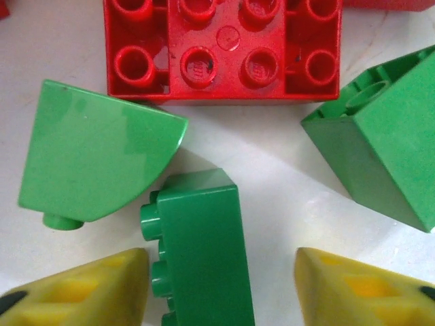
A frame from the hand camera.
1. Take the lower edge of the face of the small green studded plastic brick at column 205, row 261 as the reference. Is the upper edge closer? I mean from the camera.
Yep
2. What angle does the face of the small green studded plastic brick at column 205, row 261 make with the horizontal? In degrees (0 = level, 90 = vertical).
1°
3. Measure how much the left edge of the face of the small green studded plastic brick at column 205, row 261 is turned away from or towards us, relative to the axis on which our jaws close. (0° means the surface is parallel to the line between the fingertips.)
Towards by 7°
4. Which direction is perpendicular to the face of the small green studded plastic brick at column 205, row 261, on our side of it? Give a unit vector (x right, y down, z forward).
[0.11, 0.10, -0.99]
